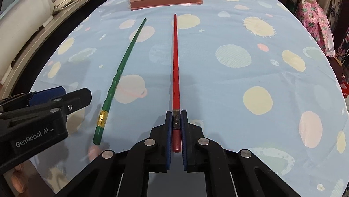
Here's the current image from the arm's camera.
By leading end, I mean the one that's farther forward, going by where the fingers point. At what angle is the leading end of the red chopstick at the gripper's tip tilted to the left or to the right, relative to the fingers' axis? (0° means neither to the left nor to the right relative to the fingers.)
Left by 1 deg.
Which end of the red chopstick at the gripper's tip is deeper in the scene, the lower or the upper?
Upper.
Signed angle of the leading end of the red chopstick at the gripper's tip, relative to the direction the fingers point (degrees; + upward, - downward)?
36
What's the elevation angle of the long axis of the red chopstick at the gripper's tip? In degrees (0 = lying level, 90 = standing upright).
3 deg.
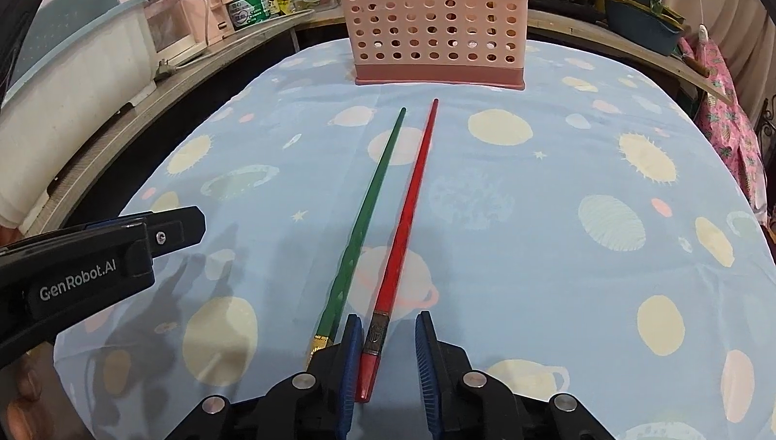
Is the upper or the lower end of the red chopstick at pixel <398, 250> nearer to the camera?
Lower.
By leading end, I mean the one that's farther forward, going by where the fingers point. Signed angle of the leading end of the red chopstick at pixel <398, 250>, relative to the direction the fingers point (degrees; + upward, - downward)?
40
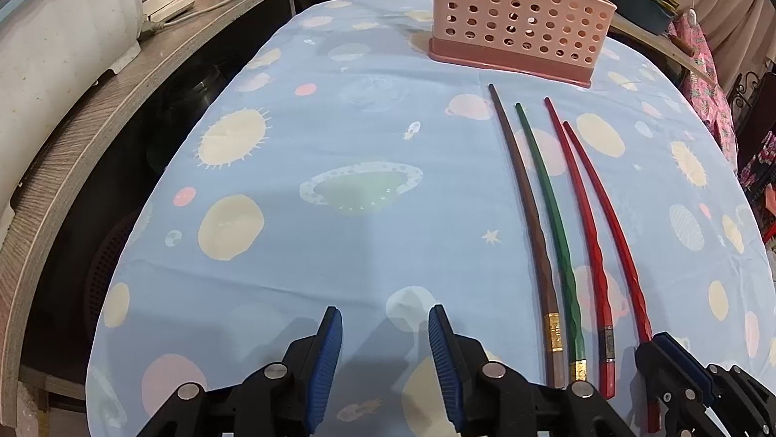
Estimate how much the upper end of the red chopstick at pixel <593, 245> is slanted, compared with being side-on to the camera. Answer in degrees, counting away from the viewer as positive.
33
